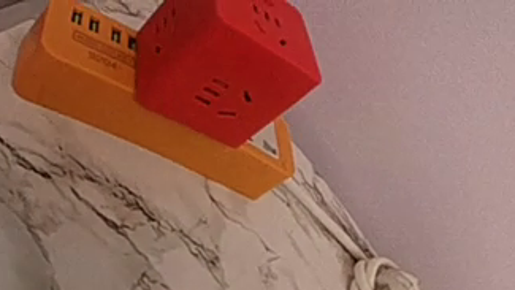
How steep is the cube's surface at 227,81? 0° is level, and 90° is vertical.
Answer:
88°
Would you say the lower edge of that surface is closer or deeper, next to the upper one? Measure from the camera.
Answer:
deeper
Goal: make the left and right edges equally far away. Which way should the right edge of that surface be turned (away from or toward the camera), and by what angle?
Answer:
turn it 4° toward the camera
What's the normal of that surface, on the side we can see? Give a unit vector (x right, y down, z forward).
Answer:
[0.07, 0.77, -0.64]
